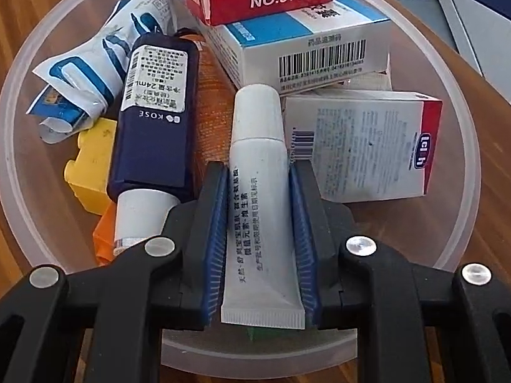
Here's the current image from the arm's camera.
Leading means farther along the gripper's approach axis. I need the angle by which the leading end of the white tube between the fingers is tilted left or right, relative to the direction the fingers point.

0 degrees

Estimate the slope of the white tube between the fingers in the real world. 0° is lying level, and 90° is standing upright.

8 degrees

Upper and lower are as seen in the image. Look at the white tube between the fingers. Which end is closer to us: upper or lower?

lower

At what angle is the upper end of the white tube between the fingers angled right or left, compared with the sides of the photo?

left by 1 degree

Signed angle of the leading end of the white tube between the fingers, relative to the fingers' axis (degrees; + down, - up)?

-26

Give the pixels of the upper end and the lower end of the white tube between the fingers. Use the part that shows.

x=257, y=84 and x=261, y=331

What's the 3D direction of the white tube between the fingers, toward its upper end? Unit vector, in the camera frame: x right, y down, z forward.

[-0.01, -0.86, 0.52]

